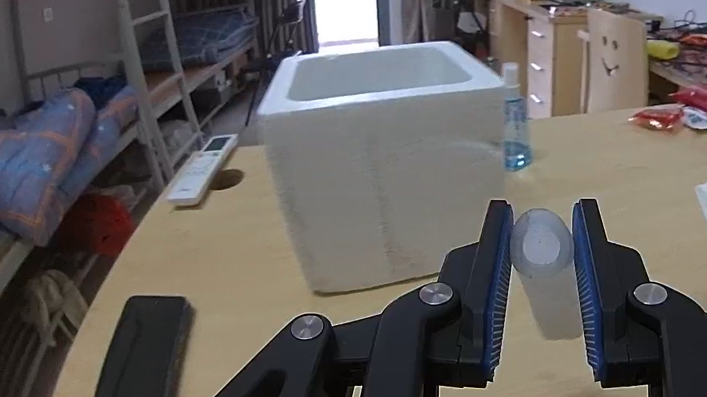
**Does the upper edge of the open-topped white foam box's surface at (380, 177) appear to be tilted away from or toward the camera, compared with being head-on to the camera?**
toward the camera

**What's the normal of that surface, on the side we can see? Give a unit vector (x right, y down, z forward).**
[0.07, 0.52, -0.85]

